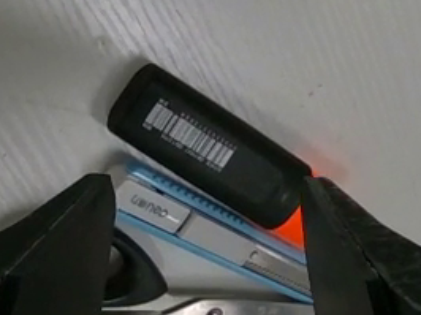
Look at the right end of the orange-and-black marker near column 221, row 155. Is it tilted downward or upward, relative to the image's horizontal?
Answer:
downward
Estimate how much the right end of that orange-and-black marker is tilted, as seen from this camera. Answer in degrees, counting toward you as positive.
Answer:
-35
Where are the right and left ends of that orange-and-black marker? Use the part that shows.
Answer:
column 319, row 221 and column 123, row 90
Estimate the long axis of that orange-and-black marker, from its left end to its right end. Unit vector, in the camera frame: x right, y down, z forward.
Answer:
x=0.70, y=0.46, z=0.55
